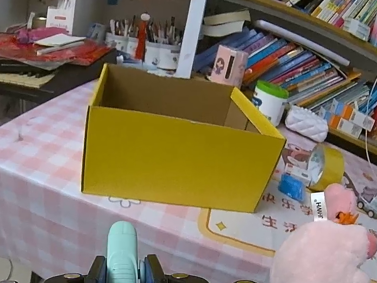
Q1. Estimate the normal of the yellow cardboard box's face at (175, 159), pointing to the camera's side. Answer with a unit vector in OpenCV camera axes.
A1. x=0.16, y=0.46, z=-0.87

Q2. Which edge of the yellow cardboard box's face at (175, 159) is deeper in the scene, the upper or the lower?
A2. Lower

